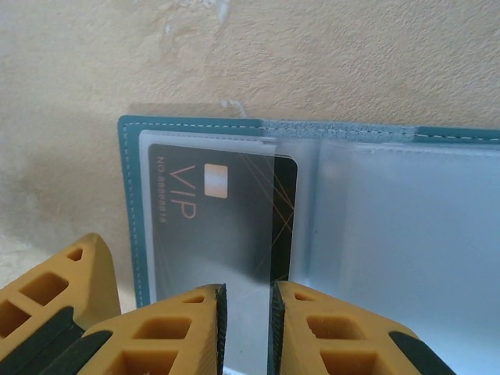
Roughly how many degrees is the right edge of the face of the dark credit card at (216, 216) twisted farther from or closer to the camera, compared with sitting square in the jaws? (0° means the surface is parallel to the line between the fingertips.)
21° closer to the camera
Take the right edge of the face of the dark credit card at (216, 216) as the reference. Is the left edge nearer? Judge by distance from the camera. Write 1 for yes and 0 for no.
0
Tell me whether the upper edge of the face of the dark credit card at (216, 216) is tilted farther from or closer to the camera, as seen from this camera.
closer to the camera
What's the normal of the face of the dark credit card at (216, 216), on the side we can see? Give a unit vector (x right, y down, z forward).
[-0.36, 0.25, -0.90]
